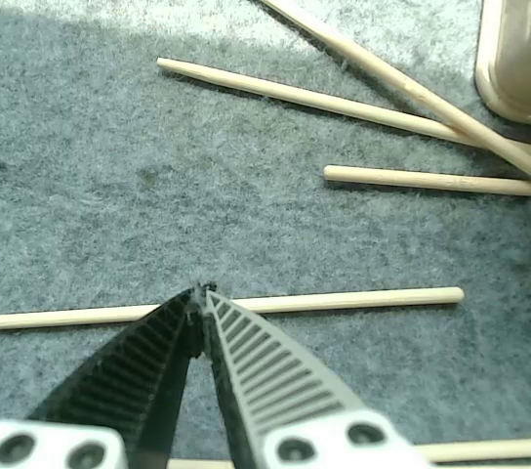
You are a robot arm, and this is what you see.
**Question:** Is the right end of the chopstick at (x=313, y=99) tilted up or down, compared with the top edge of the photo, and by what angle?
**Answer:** down by 14°

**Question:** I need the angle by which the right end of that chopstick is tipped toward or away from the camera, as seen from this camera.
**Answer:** toward the camera by 1°

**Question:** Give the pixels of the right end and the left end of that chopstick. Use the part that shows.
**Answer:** (x=485, y=141) and (x=156, y=61)

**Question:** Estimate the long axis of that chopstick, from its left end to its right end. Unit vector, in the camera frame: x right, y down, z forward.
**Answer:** (0.96, 0.28, -0.03)

